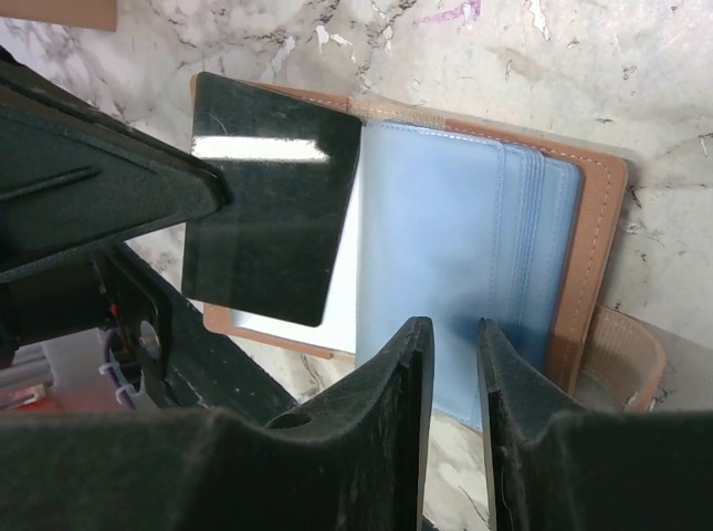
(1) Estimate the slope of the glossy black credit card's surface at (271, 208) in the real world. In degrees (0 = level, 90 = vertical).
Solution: 32 degrees
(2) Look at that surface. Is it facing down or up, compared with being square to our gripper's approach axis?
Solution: up
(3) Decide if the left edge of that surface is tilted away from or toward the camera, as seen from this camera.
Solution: away
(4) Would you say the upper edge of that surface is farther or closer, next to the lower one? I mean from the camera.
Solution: closer
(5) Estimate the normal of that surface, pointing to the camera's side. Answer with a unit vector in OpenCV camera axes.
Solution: (-0.30, 0.34, -0.89)
